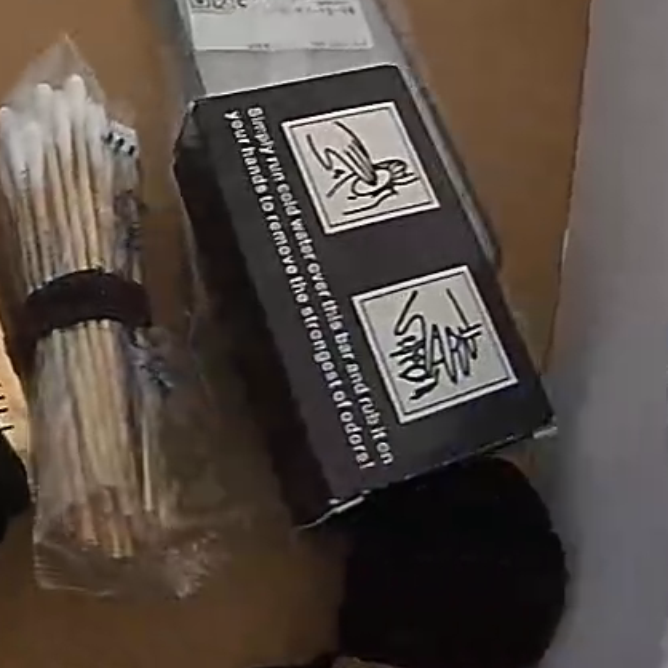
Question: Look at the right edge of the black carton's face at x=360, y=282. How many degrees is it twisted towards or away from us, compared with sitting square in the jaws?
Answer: away by 5°

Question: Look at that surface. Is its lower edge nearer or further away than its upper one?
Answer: nearer

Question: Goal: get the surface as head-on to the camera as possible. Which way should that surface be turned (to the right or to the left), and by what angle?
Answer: turn it left by 12°

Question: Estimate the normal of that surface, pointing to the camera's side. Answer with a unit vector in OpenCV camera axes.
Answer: [0.17, -0.38, -0.91]

